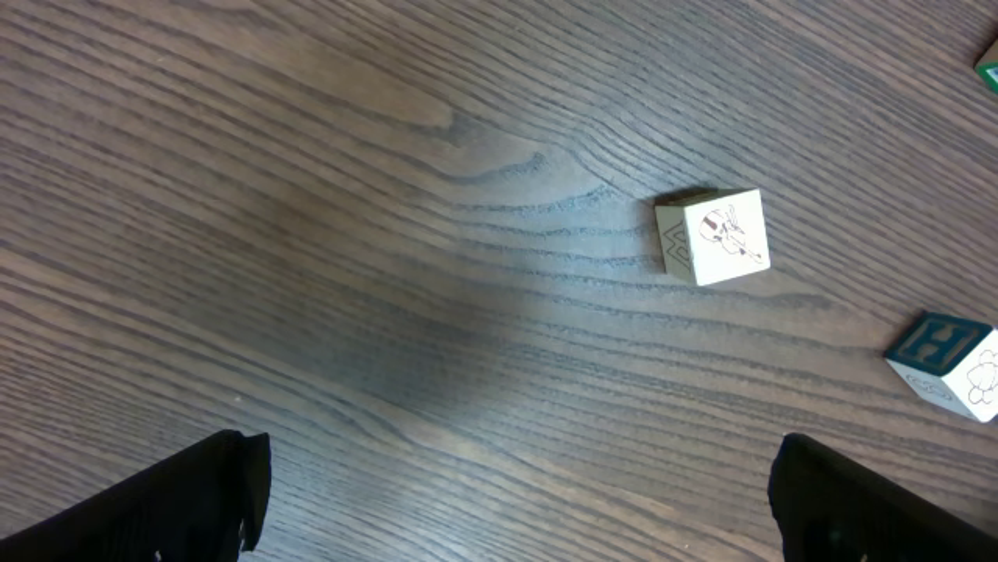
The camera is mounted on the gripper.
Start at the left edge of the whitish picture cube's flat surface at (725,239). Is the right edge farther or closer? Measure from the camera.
Farther.
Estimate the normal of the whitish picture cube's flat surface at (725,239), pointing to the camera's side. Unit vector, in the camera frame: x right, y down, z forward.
x=0.07, y=0.14, z=-0.99
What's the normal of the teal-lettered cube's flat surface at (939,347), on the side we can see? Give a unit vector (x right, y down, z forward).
x=-0.69, y=-0.69, z=-0.23
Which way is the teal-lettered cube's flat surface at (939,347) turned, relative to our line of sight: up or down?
Up.
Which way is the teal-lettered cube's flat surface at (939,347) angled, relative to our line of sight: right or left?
Left.
